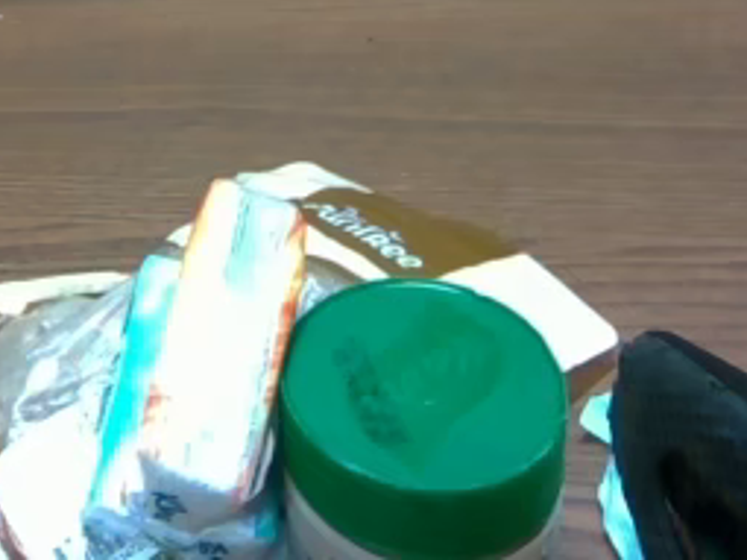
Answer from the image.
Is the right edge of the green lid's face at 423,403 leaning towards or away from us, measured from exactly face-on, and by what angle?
5° away from us
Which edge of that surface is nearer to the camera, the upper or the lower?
The lower edge
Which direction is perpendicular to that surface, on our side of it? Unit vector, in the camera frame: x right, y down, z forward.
[0.02, -0.76, -0.65]
